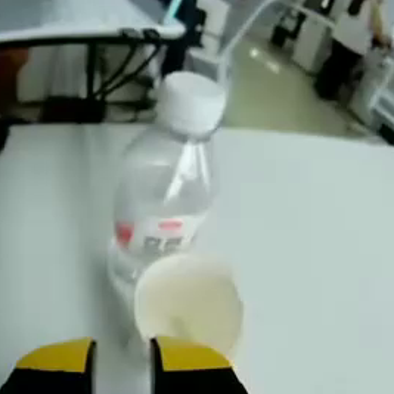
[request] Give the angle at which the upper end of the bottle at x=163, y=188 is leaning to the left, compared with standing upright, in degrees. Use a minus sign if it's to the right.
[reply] -3
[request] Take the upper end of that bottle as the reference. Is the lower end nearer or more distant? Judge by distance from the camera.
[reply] more distant
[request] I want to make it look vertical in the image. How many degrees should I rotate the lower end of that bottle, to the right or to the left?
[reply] turn it 20° to the right
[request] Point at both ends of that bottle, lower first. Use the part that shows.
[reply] x=120, y=299 and x=201, y=75
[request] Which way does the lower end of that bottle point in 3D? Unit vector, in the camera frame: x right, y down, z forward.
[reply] x=-0.35, y=0.79, z=0.50
